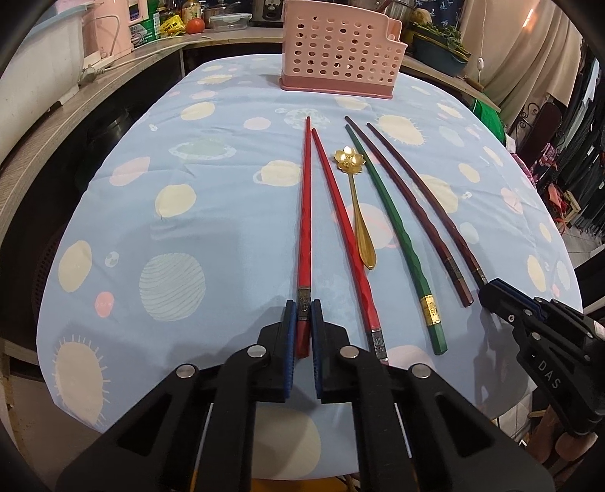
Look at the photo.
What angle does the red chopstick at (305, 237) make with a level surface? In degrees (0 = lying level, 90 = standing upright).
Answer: 1°
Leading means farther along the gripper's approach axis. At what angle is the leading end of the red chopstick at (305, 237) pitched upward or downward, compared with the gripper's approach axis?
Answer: Upward by 43°
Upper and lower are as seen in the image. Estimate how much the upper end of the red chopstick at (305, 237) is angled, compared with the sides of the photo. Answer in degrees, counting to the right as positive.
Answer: 1
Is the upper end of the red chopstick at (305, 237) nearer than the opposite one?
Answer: Nope
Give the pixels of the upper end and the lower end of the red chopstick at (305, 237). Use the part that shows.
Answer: (307, 116) and (302, 358)
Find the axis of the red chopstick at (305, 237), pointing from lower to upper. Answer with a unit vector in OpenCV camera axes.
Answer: x=0.02, y=-0.85, z=0.52
